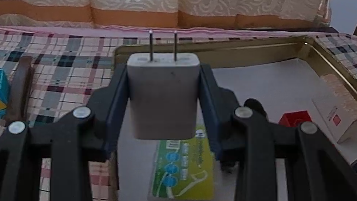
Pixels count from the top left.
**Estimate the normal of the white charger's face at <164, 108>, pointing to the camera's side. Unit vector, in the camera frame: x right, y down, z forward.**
[0.01, 0.53, -0.85]

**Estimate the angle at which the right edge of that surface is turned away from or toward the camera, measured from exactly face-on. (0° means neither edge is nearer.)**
Toward the camera by 4 degrees

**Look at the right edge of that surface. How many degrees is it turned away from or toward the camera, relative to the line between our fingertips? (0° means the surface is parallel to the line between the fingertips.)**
Toward the camera by 4 degrees

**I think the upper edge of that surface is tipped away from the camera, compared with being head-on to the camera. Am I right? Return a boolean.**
False

